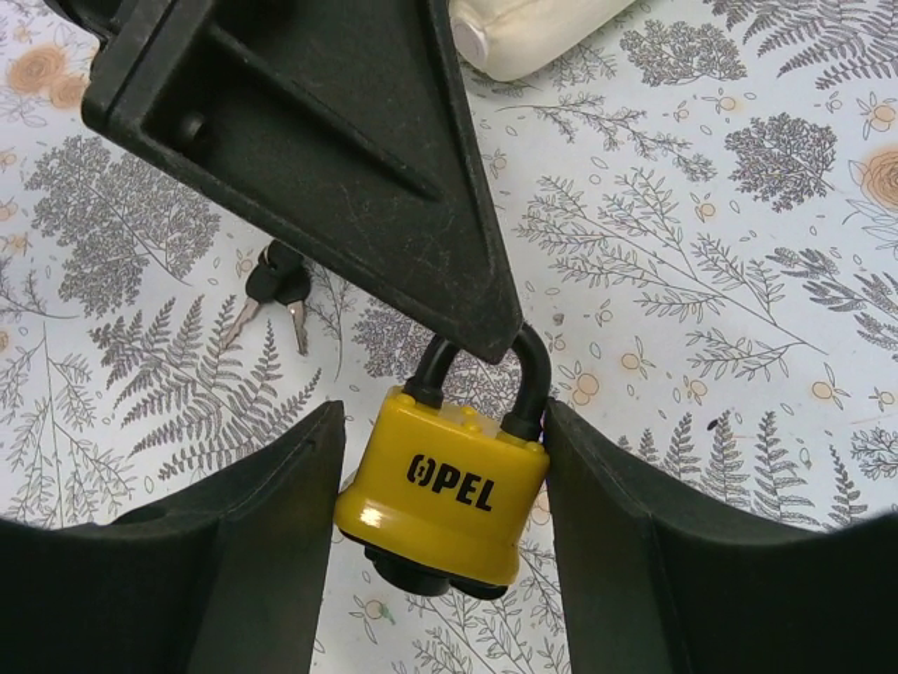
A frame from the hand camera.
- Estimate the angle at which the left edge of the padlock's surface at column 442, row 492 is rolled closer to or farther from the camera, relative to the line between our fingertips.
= 2° closer
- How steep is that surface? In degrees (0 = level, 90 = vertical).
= 20°
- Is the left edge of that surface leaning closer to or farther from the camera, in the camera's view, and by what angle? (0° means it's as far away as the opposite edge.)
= 1° closer
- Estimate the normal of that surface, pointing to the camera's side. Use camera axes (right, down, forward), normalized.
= (0.02, -0.03, -1.00)
